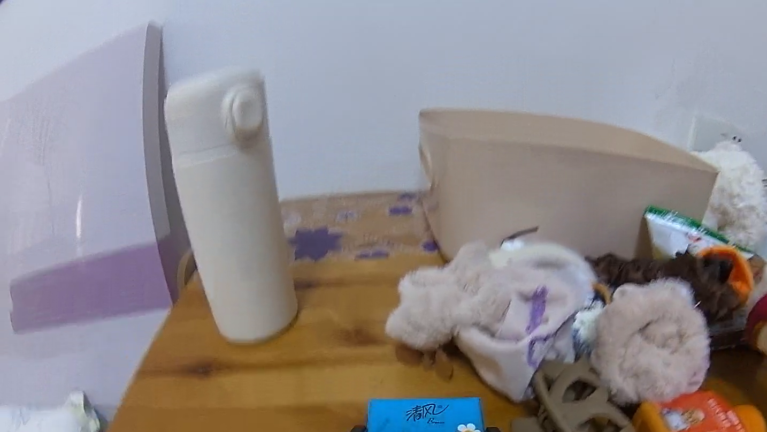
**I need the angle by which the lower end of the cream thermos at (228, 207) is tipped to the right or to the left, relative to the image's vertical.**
13 degrees to the right.

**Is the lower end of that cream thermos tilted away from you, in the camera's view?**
Yes.

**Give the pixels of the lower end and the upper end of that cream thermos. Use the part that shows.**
(265, 340) and (205, 73)

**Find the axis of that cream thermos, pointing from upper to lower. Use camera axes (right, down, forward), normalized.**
x=0.05, y=0.91, z=0.42

